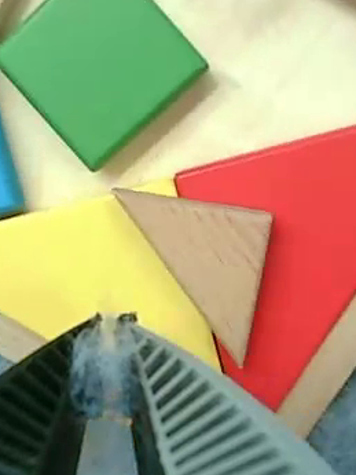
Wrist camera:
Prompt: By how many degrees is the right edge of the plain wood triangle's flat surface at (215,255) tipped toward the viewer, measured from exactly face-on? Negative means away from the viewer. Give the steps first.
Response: Normal (right, down, forward): (-0.10, 0.12, -0.99)
Result: 2

